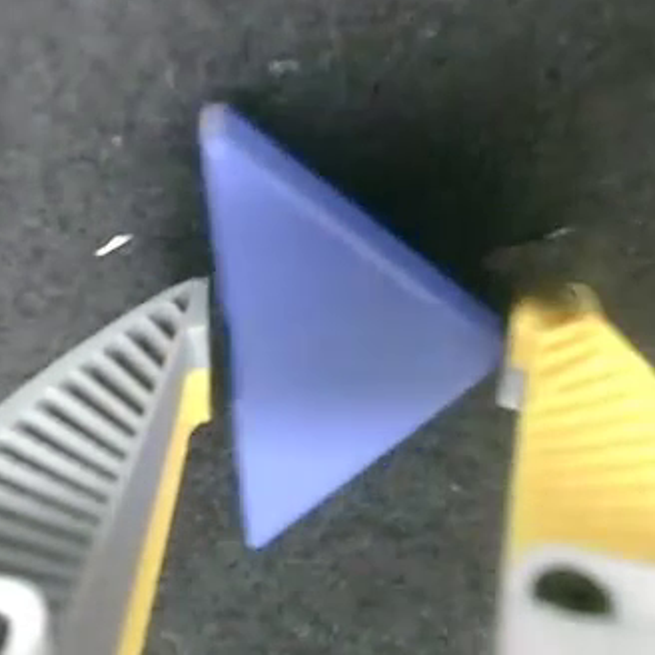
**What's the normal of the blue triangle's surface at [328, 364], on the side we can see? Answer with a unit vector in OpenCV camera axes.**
[0.12, 0.69, -0.72]

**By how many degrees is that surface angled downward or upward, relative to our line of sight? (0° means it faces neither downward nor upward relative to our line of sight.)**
46 deg downward

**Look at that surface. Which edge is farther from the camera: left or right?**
The right edge

